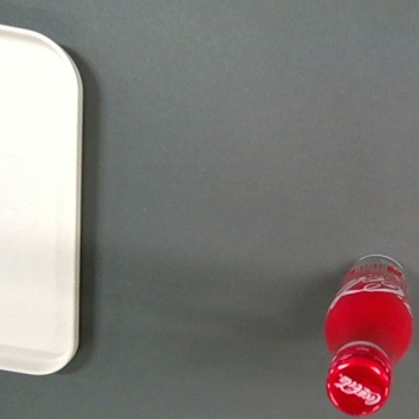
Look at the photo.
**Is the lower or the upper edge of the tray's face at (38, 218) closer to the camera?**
the upper edge

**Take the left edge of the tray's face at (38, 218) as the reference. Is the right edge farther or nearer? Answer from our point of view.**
nearer

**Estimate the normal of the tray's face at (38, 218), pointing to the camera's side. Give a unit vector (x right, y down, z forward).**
(-0.35, 0.08, -0.93)

